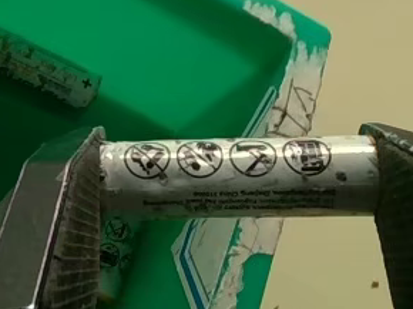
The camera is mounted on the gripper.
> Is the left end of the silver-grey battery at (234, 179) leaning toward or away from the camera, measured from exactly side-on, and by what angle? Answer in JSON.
{"direction": "toward", "degrees": 3}
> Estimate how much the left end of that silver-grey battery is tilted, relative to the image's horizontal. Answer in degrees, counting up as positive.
-1
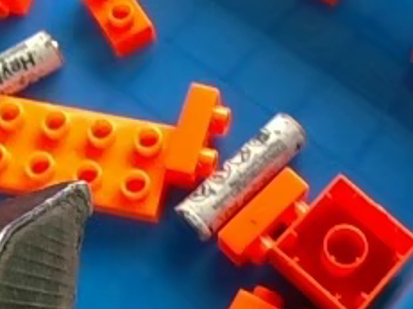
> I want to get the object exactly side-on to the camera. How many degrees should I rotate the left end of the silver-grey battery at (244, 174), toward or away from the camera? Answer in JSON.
{"turn": "away", "degrees": 16}
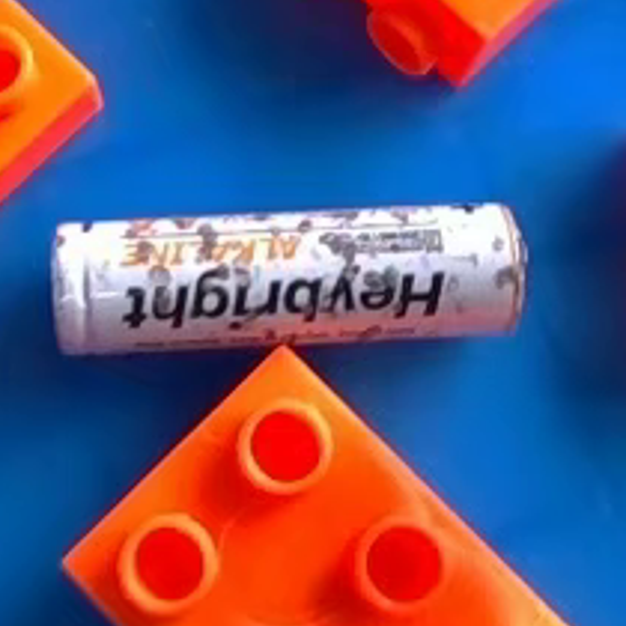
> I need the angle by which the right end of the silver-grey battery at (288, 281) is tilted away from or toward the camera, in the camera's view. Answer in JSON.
{"direction": "away", "degrees": 7}
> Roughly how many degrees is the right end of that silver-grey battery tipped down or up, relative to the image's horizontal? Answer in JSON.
{"direction": "up", "degrees": 3}
